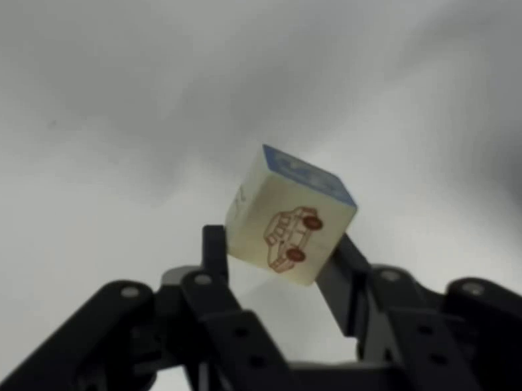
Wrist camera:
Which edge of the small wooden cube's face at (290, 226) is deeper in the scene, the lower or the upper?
Lower.
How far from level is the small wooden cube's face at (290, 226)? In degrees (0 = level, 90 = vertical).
4 degrees.
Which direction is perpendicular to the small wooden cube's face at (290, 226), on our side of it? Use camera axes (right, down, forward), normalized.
[0.02, 0.33, -0.94]
